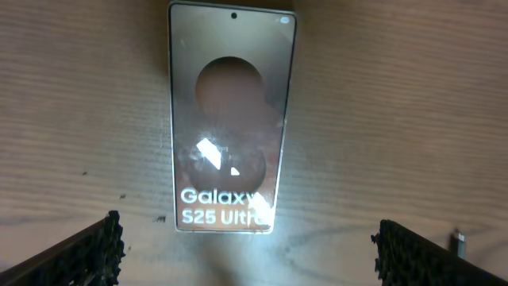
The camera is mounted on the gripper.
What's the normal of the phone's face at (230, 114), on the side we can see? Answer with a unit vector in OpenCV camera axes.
[0.09, 0.35, -0.93]
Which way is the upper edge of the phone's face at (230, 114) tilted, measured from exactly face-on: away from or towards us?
towards us
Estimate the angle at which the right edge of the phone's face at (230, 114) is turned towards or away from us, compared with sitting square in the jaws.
away from us by 6°
